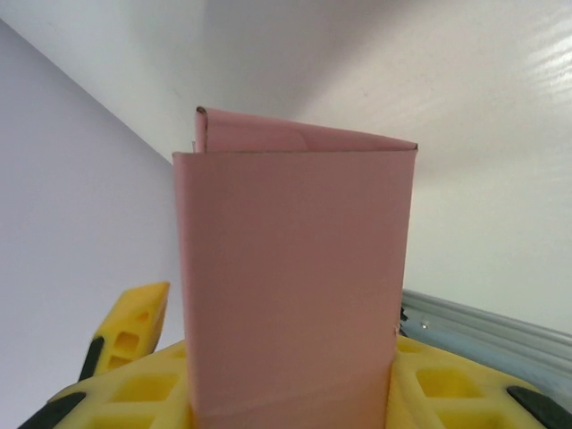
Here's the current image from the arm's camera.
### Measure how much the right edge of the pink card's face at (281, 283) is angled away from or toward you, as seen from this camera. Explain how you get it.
Normal (right, down, forward): [0.30, 0.16, -0.94]
Result: away by 18°

